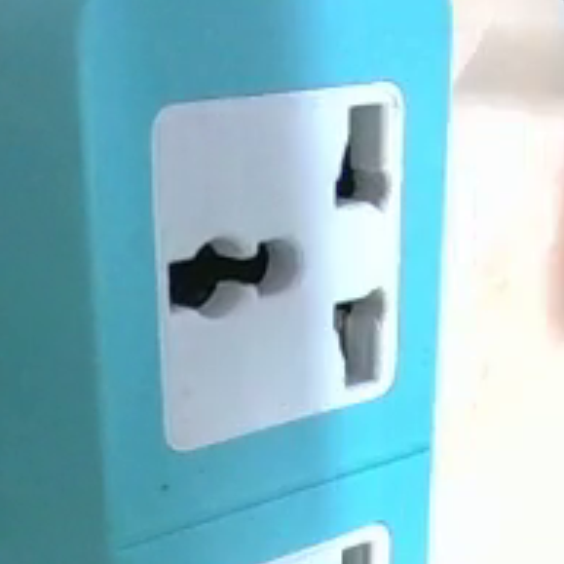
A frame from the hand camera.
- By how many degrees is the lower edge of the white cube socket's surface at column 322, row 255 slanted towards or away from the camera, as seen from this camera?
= Away by 7 degrees
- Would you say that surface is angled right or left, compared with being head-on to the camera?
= Right
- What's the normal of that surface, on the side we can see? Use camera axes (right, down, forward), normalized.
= x=0.66, y=0.10, z=-0.75
